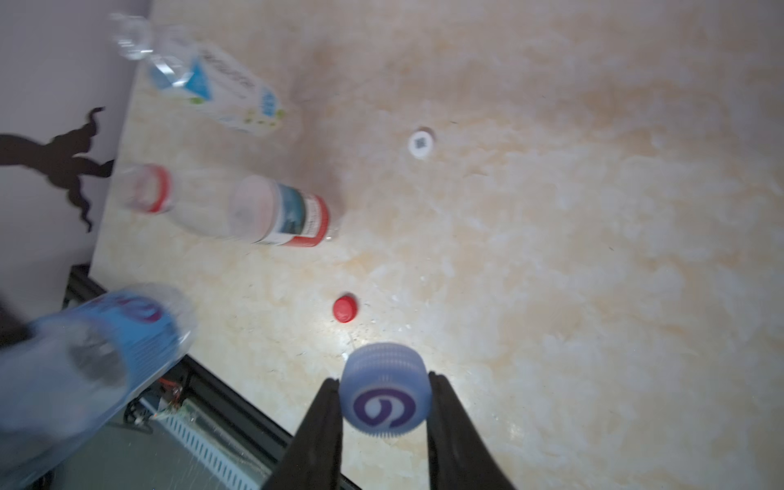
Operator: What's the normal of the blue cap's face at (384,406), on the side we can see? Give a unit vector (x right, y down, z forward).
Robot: (-0.05, 0.33, -0.94)
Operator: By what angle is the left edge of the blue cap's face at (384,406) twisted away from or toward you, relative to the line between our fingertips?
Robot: 4° away
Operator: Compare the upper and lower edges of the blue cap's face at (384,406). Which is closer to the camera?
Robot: Upper
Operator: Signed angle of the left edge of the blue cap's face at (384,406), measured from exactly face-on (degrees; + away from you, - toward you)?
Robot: 6
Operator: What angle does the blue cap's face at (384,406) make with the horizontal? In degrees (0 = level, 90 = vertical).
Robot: 25°
